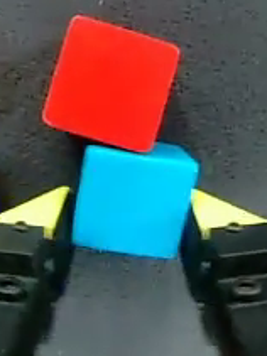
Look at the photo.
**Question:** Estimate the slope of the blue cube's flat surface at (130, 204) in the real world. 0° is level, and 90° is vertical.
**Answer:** 3 degrees

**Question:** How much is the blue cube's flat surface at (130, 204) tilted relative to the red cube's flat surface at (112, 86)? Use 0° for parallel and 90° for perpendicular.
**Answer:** 3 degrees

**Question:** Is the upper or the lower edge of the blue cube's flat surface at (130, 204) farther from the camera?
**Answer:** The lower edge

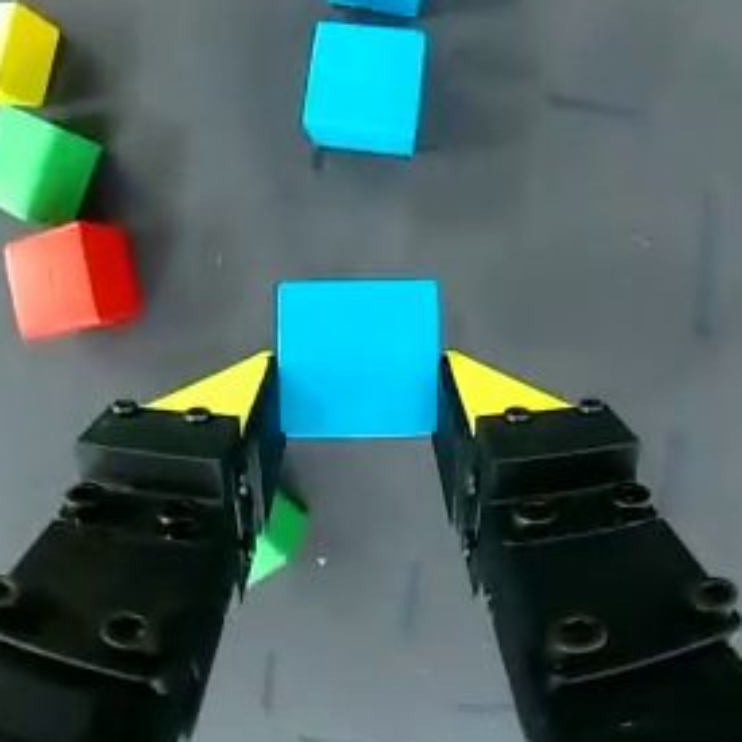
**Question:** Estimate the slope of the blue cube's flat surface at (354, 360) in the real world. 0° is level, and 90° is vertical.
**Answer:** 7 degrees

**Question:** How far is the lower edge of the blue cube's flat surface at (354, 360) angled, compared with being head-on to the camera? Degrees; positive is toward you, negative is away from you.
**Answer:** -4

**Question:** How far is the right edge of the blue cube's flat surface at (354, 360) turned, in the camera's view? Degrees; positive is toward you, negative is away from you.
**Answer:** 2

